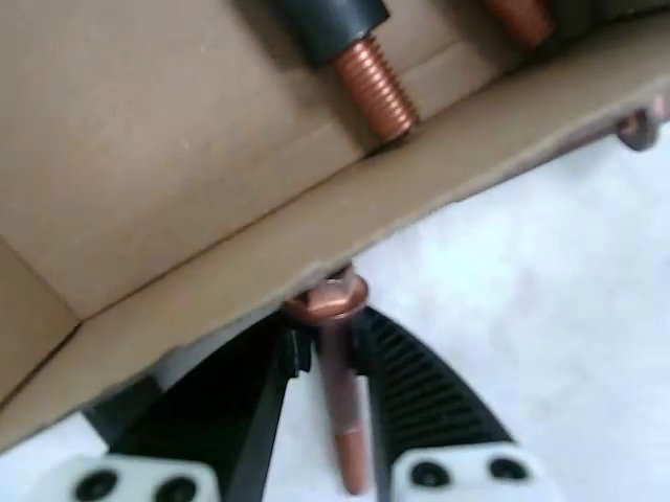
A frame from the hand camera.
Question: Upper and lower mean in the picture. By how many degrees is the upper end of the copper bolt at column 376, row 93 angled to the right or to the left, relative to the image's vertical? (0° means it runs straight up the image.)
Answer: 30 degrees left.

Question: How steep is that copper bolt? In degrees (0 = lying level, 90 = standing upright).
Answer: 1 degree.

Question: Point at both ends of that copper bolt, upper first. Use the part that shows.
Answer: column 350, row 46 and column 402, row 136

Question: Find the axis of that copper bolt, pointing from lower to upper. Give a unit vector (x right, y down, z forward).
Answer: x=-0.54, y=-0.80, z=-0.27

